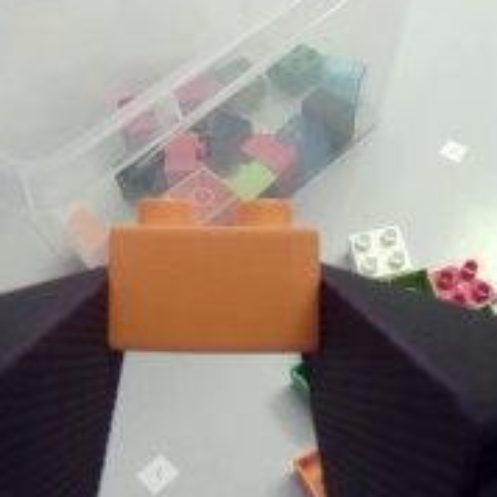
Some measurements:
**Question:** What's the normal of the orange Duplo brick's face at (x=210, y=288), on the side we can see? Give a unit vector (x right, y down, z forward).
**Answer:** (0.07, 0.03, -1.00)

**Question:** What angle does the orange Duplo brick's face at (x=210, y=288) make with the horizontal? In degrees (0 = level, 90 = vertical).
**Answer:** 34°.

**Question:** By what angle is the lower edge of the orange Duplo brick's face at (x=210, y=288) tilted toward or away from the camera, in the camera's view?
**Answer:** 5° away.

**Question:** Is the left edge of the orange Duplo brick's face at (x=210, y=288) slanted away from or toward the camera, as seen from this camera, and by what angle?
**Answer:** 0°.

